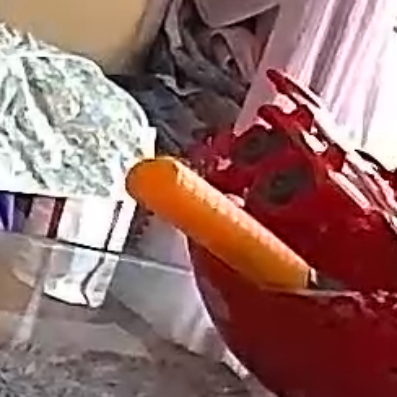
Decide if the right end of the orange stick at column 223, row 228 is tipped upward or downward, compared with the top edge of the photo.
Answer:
down
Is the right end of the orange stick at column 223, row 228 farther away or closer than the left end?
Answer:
farther away
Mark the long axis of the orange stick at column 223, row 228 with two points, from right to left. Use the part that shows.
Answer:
column 312, row 296 and column 131, row 165
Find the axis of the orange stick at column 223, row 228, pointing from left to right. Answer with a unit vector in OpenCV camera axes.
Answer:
(0.65, 0.43, 0.62)
